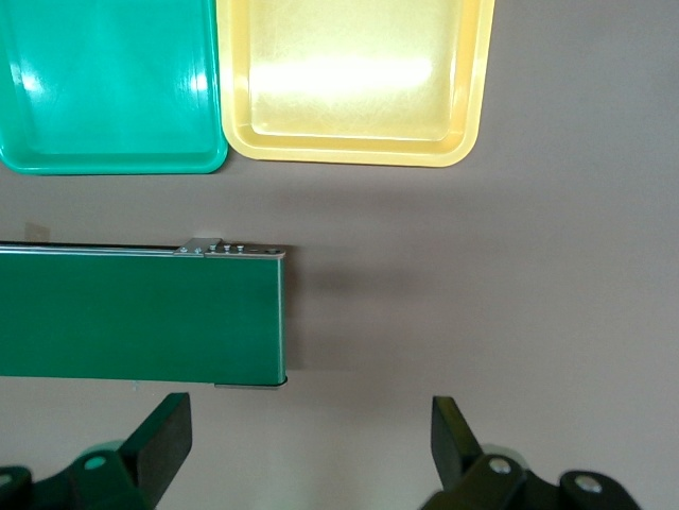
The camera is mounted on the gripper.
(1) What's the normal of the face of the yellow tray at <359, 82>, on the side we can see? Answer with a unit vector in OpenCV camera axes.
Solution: (-0.03, 0.30, -0.95)
